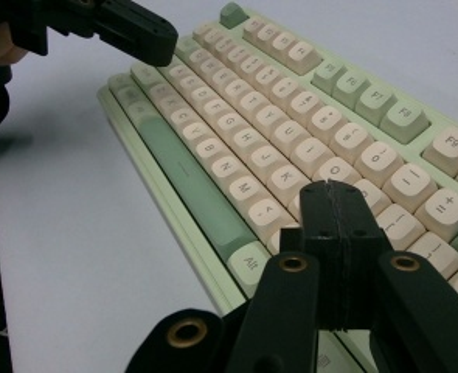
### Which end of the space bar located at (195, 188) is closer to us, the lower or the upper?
Lower

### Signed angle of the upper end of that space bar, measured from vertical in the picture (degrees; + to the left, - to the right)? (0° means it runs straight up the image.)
35

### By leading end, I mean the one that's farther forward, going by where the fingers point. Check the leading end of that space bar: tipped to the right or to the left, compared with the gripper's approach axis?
Left

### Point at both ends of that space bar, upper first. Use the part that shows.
(148, 119) and (239, 251)

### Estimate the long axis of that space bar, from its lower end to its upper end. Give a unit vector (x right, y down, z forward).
x=-0.46, y=-0.59, z=0.67

